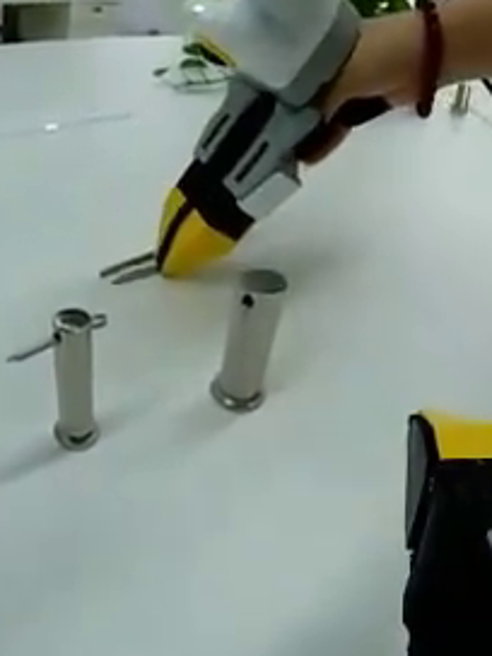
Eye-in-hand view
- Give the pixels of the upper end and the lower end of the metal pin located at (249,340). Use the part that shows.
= (264,269) and (232,411)
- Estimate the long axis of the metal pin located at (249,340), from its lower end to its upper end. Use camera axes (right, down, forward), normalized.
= [0.15, -0.76, -0.63]
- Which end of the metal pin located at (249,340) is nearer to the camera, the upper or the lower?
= the upper end
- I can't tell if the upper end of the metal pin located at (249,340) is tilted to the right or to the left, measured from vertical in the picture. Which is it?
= to the right
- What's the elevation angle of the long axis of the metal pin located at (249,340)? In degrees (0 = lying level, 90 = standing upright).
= 88 deg
